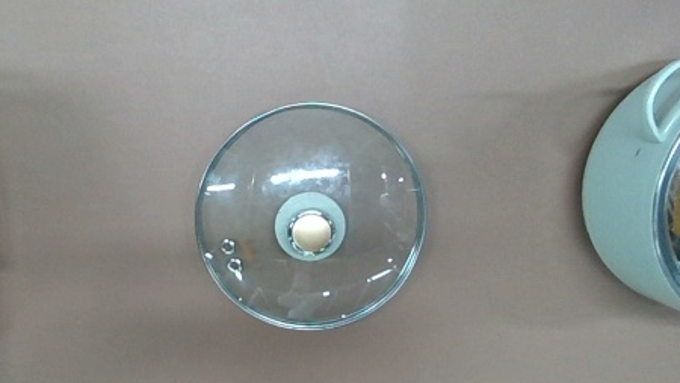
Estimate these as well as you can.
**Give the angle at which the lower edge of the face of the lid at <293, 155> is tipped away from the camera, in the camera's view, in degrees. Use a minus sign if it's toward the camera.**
4

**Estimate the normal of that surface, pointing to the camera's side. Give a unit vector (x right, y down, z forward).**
(0.12, 0.12, -0.99)

